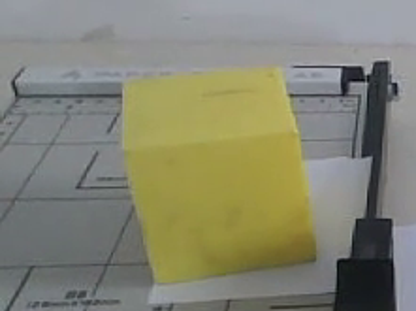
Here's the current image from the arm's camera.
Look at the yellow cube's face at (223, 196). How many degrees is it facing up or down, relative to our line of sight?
29° down
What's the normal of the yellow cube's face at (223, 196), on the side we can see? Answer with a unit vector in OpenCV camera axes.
[0.05, 0.45, -0.89]
